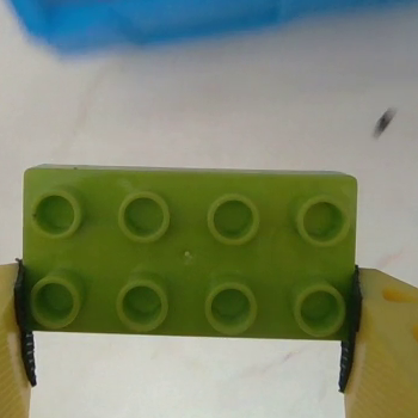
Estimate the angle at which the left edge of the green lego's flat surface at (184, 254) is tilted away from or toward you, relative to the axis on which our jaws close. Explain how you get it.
Normal (right, down, forward): [0.00, 0.11, -0.99]
Line between the fingertips: [1.00, 0.00, 0.05]
Result: 3 deg away.

